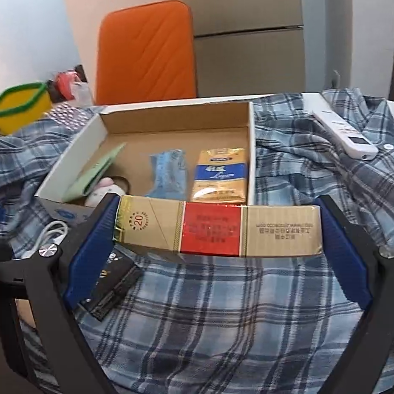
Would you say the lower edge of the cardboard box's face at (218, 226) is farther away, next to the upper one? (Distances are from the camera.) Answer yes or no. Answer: No.
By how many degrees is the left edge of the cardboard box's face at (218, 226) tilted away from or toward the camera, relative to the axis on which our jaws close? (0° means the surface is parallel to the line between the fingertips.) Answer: 2 deg away.
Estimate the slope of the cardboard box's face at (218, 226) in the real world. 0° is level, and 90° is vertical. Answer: 22 deg.
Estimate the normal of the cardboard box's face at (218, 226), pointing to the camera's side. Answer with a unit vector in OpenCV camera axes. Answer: x=-0.09, y=-0.37, z=-0.92
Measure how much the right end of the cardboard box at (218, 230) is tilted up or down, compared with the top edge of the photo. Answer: 3 deg down.
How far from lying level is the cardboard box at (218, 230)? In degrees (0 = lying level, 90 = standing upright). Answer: 8 deg.
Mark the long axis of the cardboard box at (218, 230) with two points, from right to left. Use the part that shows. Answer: (322, 230) and (116, 219)
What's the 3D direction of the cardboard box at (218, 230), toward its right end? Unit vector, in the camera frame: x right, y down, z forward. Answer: x=0.99, y=0.06, z=-0.12
